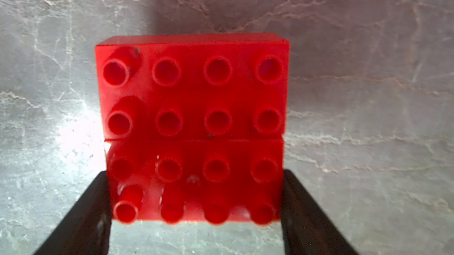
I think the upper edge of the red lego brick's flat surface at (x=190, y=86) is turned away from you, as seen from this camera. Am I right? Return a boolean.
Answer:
false
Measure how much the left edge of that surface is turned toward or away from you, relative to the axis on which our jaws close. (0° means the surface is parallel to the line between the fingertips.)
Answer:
away from me by 2 deg
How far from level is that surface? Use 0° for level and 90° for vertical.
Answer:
3 deg
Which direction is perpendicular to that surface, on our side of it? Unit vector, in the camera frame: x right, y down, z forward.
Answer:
(0.06, 0.45, -0.89)
